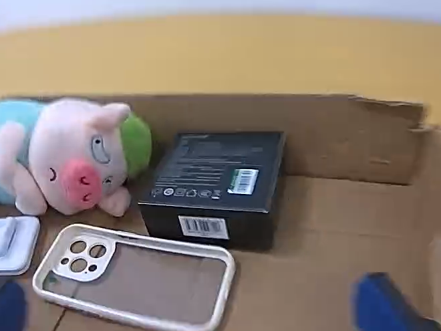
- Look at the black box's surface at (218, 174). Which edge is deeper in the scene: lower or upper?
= Upper.
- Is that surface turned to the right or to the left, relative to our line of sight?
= Left.
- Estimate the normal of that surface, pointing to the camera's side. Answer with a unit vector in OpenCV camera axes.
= x=-0.16, y=-0.78, z=-0.61
